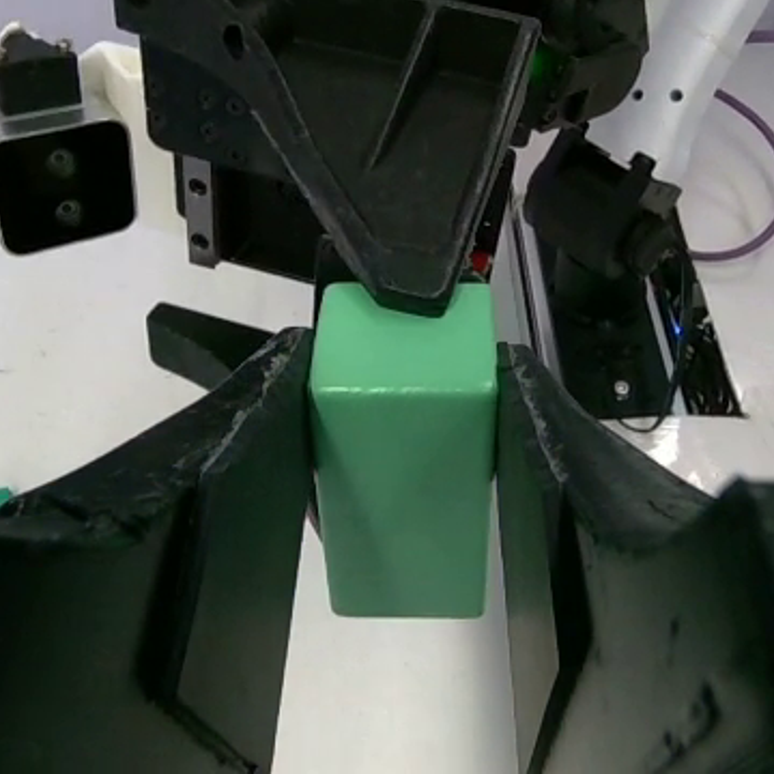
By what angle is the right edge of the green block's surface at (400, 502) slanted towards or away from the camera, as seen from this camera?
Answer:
2° towards the camera
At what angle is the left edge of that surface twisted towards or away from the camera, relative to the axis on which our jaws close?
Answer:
1° towards the camera
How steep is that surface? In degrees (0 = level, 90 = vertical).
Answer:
73°
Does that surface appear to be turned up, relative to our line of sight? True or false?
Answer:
false
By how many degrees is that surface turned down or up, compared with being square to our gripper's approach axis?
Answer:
17° up
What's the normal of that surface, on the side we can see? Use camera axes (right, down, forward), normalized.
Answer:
[-0.04, 0.66, -0.75]
